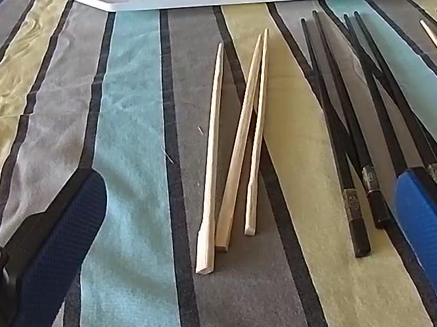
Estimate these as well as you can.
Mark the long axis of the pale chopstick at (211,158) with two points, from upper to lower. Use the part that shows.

(220,42) and (204,274)

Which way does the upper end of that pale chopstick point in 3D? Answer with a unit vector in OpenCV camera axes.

[0.04, -0.72, 0.70]

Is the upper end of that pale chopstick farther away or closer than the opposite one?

farther away

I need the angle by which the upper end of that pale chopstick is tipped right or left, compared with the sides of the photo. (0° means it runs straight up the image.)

4 degrees right

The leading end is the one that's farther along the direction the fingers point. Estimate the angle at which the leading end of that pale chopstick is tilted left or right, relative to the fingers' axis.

1 degree left

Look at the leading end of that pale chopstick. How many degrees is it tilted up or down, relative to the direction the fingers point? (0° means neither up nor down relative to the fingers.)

16 degrees up

